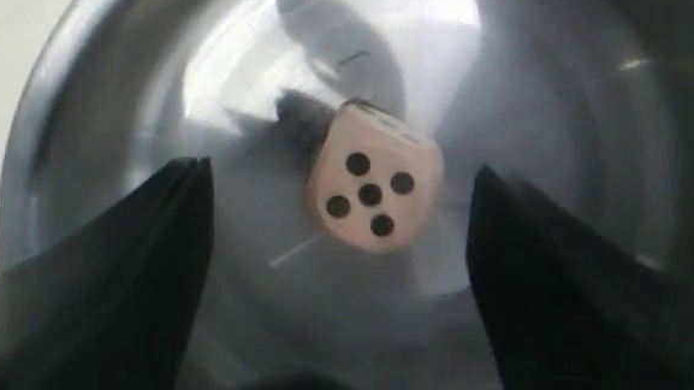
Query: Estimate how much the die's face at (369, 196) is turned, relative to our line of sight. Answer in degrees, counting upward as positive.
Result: -17
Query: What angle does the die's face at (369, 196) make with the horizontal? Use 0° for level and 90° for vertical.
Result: 2°.
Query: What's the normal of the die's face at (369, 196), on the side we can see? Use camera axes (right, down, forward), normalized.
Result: [-0.01, 0.29, -0.96]
